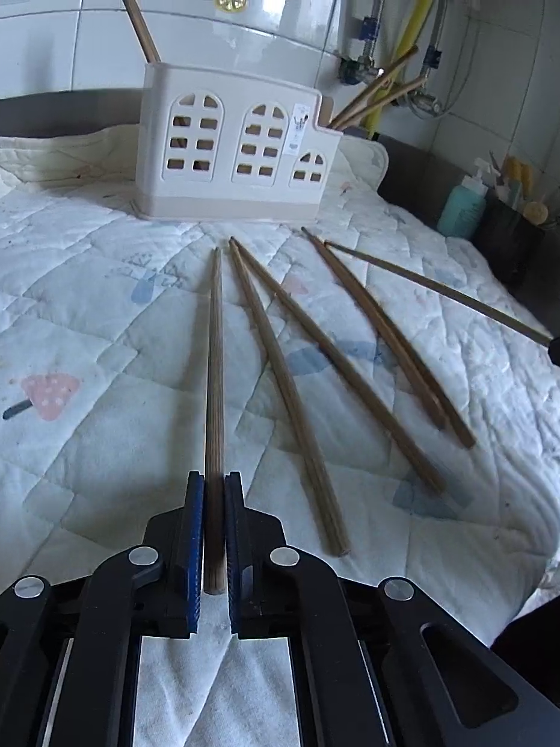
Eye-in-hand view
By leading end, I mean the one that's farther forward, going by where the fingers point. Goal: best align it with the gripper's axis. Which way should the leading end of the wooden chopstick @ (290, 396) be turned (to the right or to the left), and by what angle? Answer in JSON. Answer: {"turn": "right", "degrees": 11}
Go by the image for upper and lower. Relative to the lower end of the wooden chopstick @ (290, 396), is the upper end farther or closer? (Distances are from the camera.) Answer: farther
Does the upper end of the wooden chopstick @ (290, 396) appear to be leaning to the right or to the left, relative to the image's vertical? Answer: left
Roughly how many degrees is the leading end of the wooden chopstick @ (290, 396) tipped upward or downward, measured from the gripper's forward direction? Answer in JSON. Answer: {"direction": "up", "degrees": 34}
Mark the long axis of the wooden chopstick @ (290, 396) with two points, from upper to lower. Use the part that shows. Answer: (227, 239) and (343, 554)
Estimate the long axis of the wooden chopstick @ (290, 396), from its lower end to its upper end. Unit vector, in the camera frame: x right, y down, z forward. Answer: (-0.27, -0.73, 0.63)
